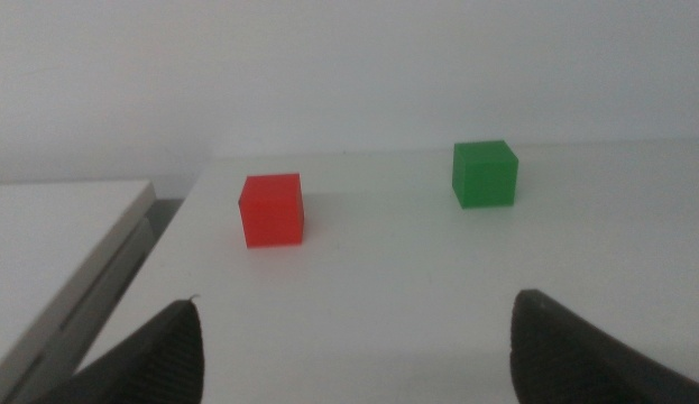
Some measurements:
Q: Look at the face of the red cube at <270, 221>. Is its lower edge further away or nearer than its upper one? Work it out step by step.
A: Normal (right, down, forward): [0.06, 0.52, -0.85]
Result: further away
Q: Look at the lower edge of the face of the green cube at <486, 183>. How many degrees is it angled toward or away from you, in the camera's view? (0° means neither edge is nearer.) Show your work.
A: Normal (right, down, forward): [-0.01, 0.56, -0.83]
Result: away from me by 33 deg
